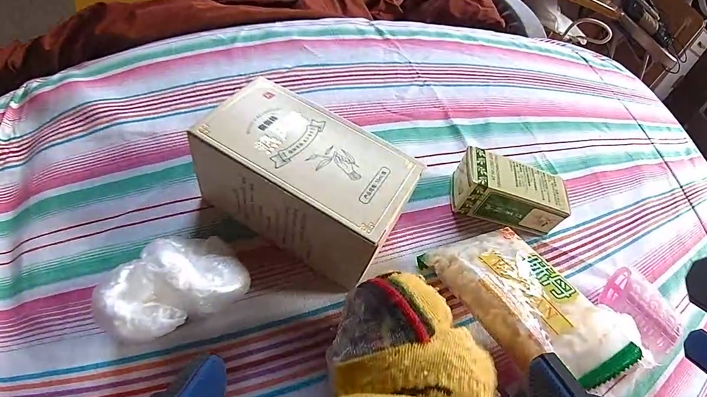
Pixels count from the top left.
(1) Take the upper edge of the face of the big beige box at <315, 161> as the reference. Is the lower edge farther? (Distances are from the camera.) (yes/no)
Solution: No.
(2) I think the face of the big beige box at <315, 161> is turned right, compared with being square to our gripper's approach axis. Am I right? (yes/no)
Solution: Yes.
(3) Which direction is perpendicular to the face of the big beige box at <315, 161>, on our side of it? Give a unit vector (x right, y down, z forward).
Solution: x=0.20, y=-0.57, z=-0.80
